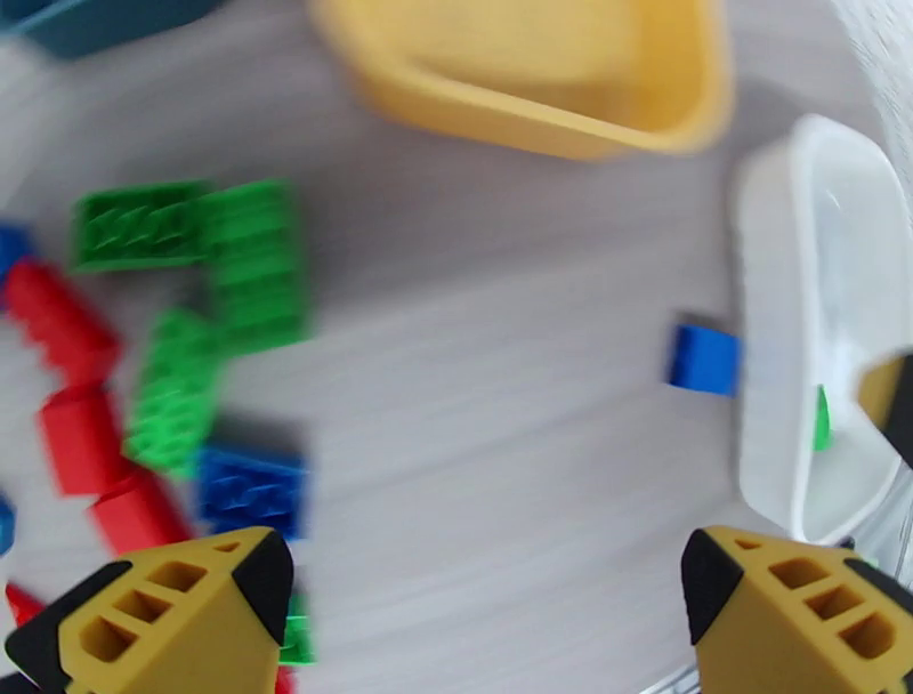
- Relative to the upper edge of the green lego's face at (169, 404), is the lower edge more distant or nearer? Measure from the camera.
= More distant
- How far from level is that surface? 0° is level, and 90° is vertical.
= 8°
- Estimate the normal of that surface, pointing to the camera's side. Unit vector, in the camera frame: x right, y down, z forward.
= [0.38, 0.08, -0.92]
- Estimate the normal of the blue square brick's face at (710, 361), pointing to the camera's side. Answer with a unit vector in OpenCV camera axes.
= [0.23, 0.11, -0.97]
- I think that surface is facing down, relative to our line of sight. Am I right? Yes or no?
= Yes
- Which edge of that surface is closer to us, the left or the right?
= The left edge
